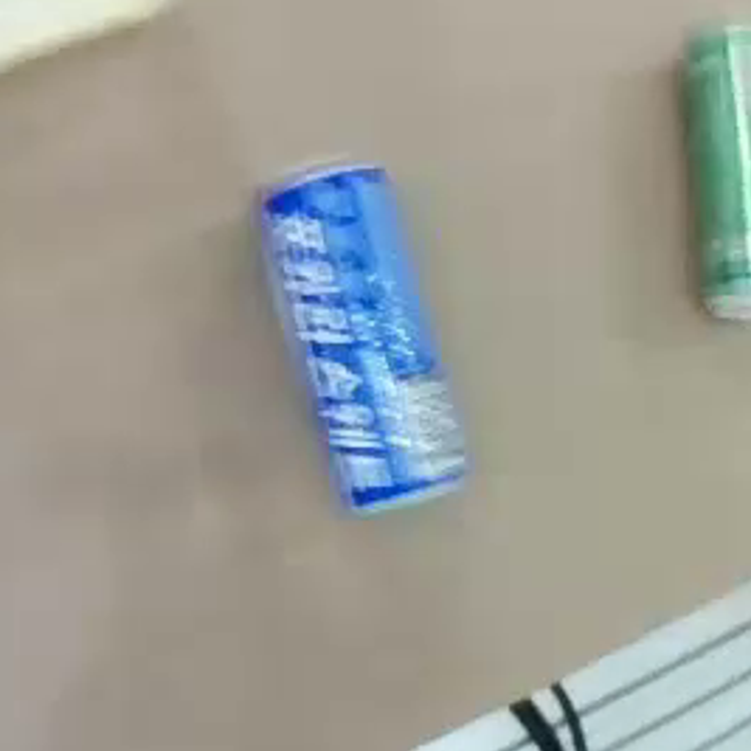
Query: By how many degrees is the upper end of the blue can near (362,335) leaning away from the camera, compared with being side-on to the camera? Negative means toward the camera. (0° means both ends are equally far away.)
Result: 7
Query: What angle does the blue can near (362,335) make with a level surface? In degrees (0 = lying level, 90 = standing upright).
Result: 2°
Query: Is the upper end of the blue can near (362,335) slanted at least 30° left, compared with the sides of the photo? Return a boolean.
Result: false
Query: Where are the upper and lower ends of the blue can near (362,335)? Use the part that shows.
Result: (309,169) and (415,501)
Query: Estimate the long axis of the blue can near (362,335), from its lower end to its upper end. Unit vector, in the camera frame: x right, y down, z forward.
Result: [-0.30, -0.95, 0.08]
